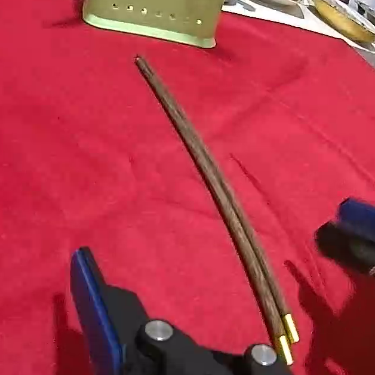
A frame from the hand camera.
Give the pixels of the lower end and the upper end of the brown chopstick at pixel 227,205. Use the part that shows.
292,363 and 136,57
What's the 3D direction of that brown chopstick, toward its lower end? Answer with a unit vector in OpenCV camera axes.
x=0.40, y=0.76, z=-0.52
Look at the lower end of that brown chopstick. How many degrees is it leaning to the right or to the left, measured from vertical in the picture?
27 deg right
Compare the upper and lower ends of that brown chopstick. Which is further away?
Upper
